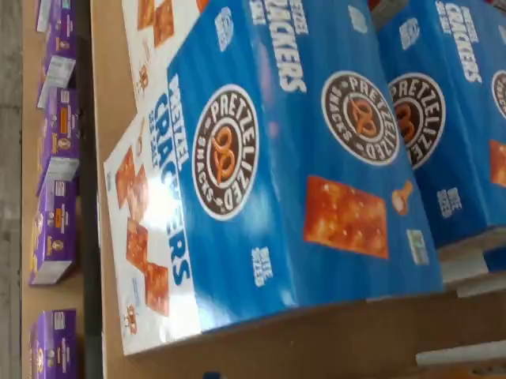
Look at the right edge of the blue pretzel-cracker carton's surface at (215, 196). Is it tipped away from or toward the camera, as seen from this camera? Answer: toward the camera
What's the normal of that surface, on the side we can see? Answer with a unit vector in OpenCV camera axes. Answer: [-0.85, -0.05, -0.53]
